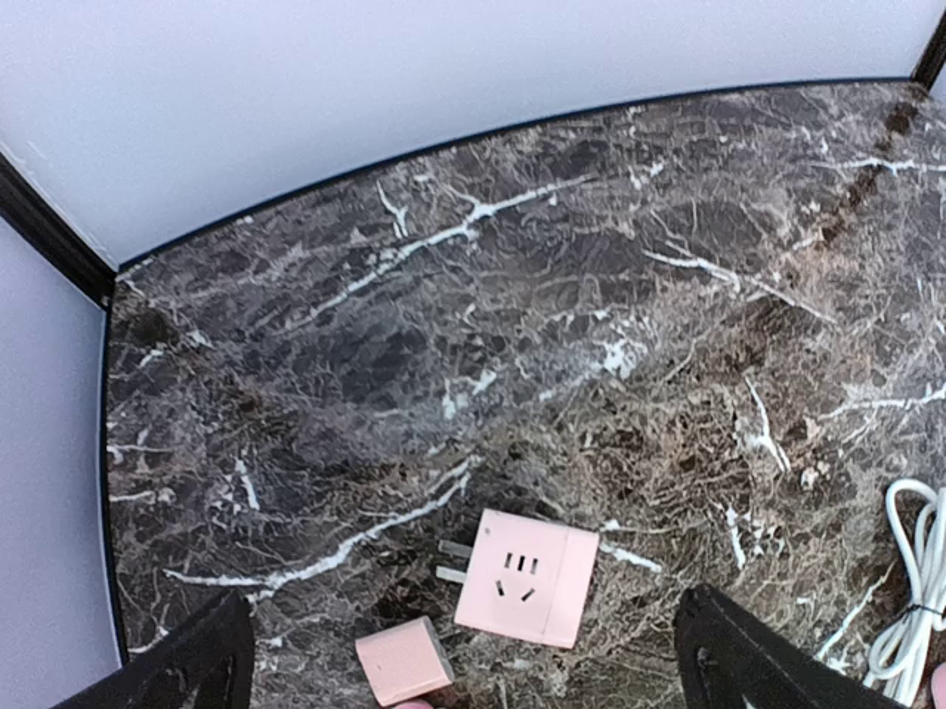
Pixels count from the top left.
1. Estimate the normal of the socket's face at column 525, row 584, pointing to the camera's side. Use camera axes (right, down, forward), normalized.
(-0.09, -0.44, -0.89)
